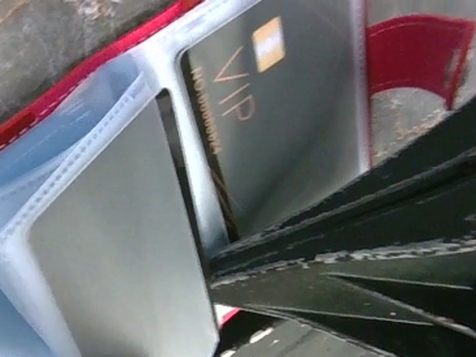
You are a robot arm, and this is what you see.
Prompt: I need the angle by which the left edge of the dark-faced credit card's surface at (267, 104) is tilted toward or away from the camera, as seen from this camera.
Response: toward the camera by 48 degrees

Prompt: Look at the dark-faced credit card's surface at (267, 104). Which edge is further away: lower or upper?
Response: the lower edge

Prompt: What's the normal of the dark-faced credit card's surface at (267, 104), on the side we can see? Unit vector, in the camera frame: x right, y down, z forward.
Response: [0.70, 0.27, -0.66]

